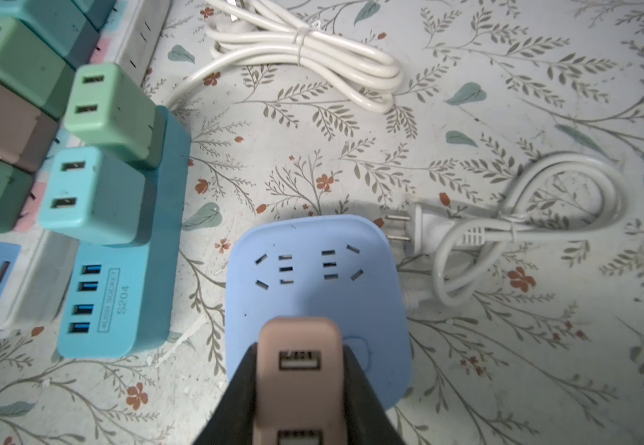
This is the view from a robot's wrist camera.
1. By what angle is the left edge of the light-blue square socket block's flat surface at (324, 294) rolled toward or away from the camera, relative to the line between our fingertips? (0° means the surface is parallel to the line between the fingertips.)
6° away from the camera
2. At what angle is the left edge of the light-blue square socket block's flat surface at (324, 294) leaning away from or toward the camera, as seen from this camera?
0°
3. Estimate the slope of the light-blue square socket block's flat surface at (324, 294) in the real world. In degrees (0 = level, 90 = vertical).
1°
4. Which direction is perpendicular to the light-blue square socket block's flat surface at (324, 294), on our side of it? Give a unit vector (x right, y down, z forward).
[-0.01, -0.28, -0.96]
